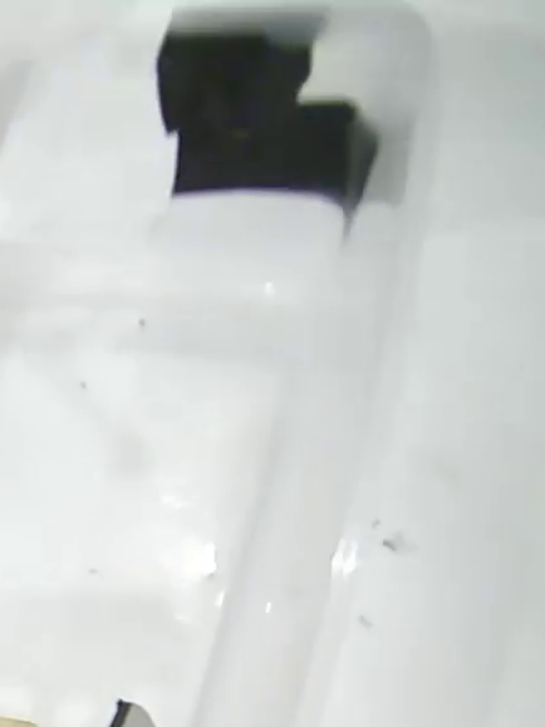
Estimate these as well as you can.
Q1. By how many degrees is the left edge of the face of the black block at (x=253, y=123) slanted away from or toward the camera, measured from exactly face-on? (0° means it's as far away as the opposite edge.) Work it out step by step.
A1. Normal (right, down, forward): x=-0.03, y=0.76, z=-0.65
Result: 0 degrees.

